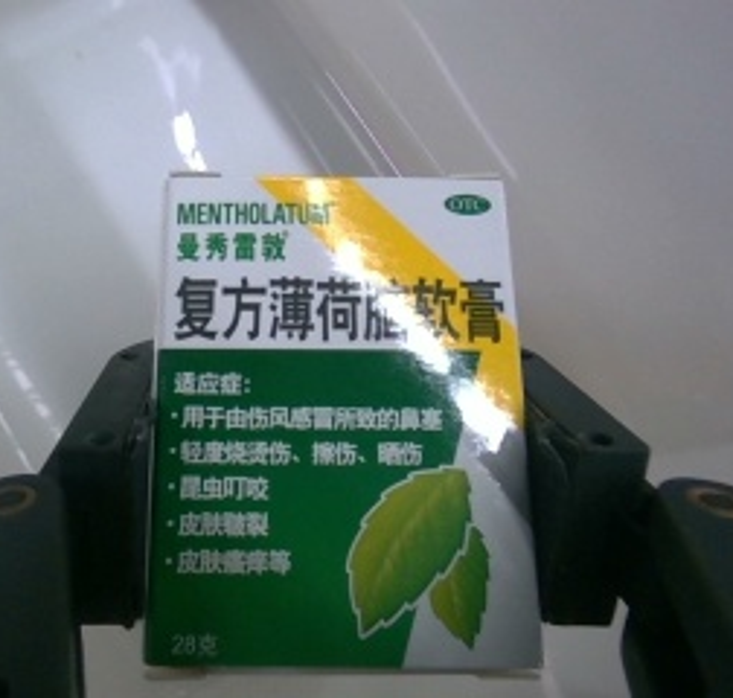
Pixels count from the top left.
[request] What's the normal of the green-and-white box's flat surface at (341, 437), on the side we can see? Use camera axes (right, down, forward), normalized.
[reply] [0.16, -0.24, -0.96]
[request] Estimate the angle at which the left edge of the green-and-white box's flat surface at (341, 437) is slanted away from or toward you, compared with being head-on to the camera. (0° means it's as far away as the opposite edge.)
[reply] Toward by 7 deg
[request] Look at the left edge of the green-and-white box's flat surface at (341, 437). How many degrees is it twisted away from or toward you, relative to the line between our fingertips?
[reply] 0 deg
